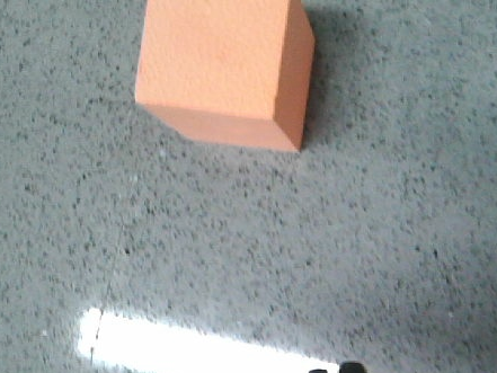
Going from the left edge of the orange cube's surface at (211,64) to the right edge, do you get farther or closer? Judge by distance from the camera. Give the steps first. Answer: Normal (right, down, forward): x=-0.25, y=-0.16, z=-0.96
Result: closer
